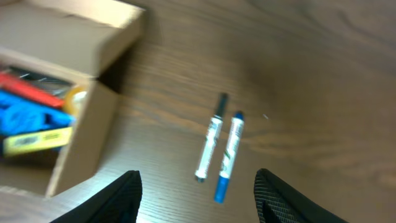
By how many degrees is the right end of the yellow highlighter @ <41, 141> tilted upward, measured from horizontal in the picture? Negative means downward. 12
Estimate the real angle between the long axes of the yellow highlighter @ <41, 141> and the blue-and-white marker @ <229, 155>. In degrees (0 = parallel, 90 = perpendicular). 58 degrees
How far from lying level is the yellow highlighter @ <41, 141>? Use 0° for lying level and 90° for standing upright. 11 degrees
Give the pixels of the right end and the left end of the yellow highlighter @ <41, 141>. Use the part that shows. <73, 134> and <1, 149>
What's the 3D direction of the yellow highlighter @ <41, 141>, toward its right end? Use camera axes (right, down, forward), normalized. [0.93, -0.21, 0.29]
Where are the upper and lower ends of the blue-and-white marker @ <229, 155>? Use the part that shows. <241, 111> and <217, 202>
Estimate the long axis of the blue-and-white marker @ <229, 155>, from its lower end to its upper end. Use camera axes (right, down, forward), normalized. [0.29, -0.93, 0.23]
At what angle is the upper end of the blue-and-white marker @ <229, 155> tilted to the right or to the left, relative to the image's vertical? 14 degrees right
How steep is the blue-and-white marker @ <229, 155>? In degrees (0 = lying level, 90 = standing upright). 6 degrees
